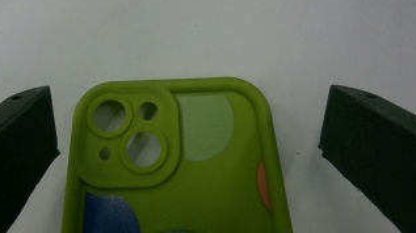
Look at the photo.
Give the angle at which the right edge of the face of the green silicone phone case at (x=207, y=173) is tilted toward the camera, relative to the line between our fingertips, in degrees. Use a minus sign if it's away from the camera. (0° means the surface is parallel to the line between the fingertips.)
2
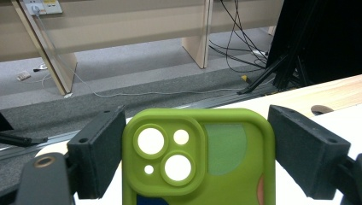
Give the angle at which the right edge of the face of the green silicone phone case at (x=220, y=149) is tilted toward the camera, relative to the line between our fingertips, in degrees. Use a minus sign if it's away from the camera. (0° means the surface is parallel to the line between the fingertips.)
-1
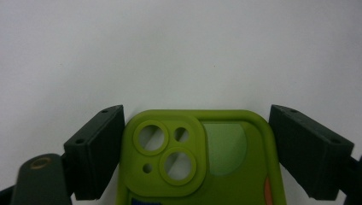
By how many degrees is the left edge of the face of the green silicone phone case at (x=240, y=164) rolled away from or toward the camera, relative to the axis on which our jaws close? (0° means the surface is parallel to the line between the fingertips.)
toward by 1 deg
